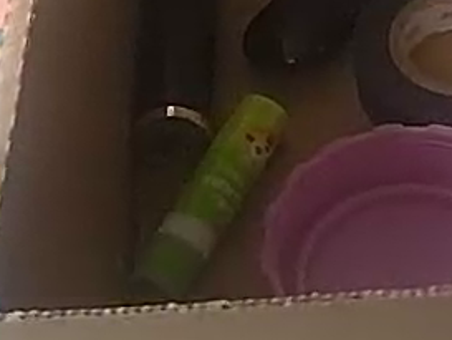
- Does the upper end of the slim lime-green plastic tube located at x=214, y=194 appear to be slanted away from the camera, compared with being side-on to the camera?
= Yep.
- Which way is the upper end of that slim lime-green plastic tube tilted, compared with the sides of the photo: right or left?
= Right.
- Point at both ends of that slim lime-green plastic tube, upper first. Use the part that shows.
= x=272, y=98 and x=155, y=290
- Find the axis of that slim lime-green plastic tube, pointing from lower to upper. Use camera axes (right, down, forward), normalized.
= x=0.45, y=-0.74, z=0.50
